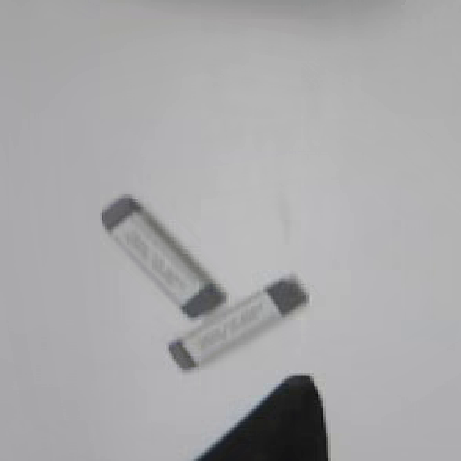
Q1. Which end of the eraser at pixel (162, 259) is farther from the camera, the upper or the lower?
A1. Upper

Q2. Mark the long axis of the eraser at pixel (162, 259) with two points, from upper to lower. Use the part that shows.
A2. (111, 204) and (210, 312)

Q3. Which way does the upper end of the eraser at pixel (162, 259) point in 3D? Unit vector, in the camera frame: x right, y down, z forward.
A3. (-0.63, -0.76, 0.16)

